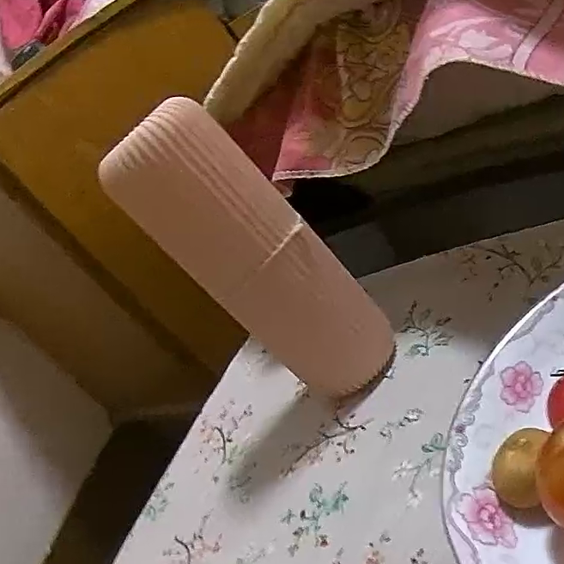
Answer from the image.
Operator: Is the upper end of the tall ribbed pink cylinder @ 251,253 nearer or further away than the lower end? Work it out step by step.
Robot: Ends: upper 134,126; lower 372,384
Axis, lower to upper (right, down, forward): (-0.64, -0.70, -0.33)
Result: Nearer.
